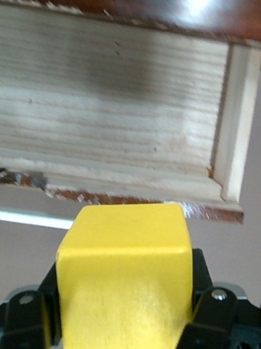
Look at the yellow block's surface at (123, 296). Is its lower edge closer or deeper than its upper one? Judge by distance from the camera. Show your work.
Normal (right, down, forward): (-0.07, 0.23, -0.97)
Result: deeper
